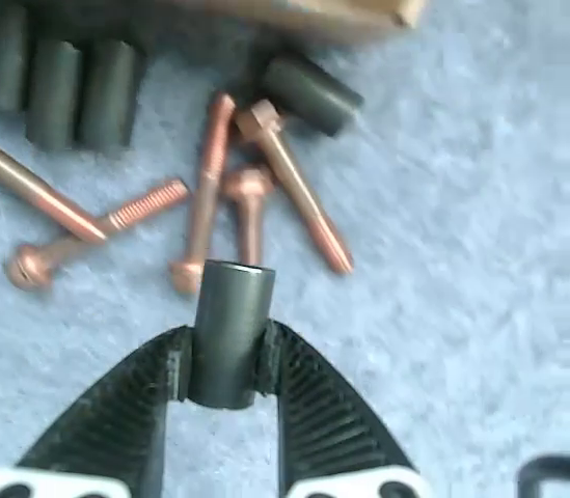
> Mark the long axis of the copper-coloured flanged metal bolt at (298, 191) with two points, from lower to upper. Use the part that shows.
(347, 273) and (249, 107)
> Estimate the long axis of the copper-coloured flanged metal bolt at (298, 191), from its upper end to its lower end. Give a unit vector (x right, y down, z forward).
x=0.49, y=0.76, z=0.43
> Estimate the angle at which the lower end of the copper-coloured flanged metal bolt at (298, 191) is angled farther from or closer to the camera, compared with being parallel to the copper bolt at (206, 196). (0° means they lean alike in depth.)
Farther by 15°
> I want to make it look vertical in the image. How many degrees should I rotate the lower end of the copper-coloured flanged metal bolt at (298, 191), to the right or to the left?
Turn it left by 31°
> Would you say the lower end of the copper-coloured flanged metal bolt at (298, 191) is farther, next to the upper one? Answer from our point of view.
Yep
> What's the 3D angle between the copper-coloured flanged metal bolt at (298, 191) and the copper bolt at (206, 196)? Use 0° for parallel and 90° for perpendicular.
46°
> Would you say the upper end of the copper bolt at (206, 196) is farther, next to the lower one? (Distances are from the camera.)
Nope
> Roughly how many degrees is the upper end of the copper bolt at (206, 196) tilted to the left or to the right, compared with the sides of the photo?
Right by 11°
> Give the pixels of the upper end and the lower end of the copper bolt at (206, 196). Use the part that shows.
(226, 94) and (187, 293)
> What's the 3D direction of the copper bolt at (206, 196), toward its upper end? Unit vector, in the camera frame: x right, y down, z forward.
x=0.23, y=-0.95, z=-0.22
